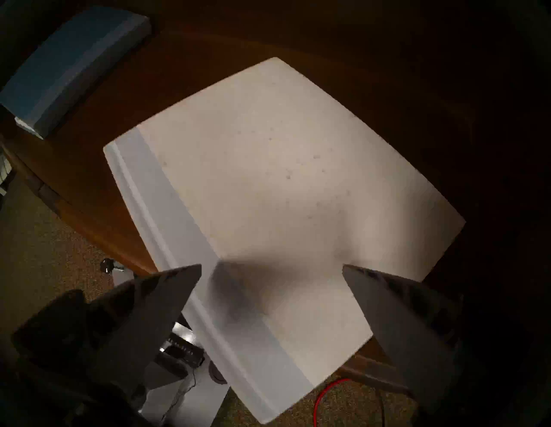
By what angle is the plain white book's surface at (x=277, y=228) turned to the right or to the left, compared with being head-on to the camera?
1 degree right
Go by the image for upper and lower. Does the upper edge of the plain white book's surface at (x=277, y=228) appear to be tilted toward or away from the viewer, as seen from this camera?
Away
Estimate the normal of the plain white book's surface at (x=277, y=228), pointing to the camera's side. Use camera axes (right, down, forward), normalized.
(0.00, -0.36, -0.93)
